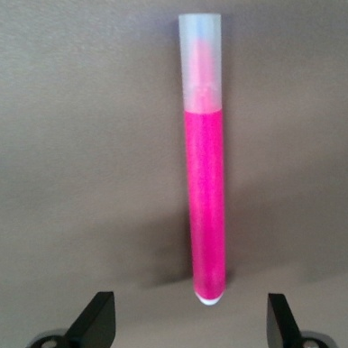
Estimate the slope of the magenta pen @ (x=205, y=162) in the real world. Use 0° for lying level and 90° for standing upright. 2°.
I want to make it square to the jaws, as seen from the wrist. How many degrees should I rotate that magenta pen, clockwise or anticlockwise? Turn it 2° clockwise.
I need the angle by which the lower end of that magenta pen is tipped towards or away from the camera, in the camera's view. 21° away.
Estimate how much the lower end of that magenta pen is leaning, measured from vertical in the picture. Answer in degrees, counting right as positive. 3
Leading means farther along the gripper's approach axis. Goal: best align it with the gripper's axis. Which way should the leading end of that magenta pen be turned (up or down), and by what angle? Turn it 75° up.
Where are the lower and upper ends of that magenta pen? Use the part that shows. (x=212, y=304) and (x=198, y=13)
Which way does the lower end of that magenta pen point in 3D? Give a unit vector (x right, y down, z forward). (0.08, 0.94, 0.33)
